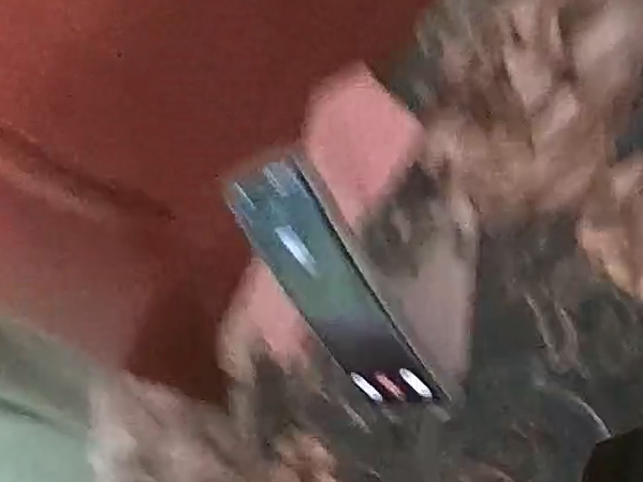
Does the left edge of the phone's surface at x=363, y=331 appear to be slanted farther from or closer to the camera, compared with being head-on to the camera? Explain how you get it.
Normal (right, down, forward): x=-0.46, y=0.59, z=-0.66
Result: Farther from the camera
